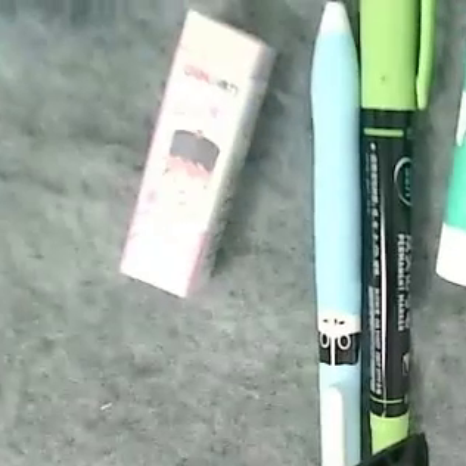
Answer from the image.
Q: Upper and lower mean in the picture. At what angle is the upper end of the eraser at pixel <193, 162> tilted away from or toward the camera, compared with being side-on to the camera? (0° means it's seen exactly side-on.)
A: 7° toward the camera
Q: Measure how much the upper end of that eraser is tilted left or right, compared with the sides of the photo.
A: 16° right
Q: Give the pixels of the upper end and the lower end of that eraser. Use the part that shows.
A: <232, 27> and <156, 291>
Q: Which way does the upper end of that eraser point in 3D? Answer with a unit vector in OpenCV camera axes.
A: (0.30, -0.93, -0.19)
